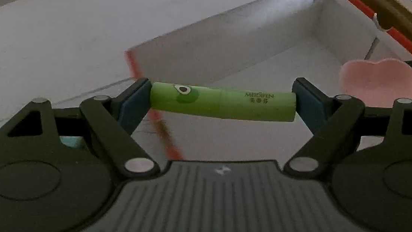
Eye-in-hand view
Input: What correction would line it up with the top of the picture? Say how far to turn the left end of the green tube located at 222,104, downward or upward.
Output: turn it 6 degrees down
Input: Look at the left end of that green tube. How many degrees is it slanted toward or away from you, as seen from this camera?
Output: 2 degrees away
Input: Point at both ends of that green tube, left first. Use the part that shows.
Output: 150,95 and 295,109
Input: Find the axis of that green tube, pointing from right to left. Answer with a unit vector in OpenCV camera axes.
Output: x=-0.99, y=-0.11, z=0.09
